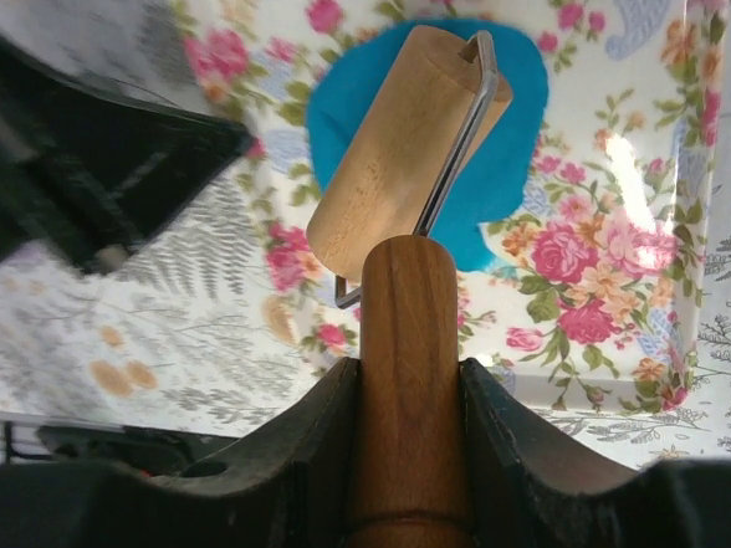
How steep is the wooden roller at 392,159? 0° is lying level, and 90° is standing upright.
2°
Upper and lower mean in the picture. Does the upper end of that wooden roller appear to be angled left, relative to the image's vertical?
no
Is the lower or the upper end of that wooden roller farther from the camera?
lower
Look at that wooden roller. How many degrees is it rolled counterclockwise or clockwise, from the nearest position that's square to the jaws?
28° clockwise
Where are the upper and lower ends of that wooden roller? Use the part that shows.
457,36 and 332,272
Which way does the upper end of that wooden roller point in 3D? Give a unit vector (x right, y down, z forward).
x=0.40, y=-0.69, z=-0.61
